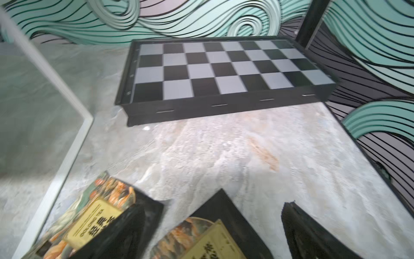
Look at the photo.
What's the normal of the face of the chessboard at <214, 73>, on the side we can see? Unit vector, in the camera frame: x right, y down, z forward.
[0.07, -0.61, -0.79]
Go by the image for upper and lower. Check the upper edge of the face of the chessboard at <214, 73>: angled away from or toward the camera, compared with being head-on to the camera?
Away.
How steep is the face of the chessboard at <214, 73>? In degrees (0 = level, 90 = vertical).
1°.
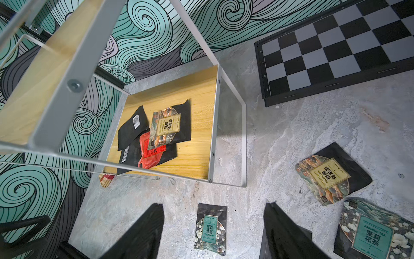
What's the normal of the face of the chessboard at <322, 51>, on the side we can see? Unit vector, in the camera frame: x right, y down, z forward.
[-0.47, -0.35, -0.81]
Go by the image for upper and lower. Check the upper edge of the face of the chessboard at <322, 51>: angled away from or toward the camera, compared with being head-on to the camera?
Away.
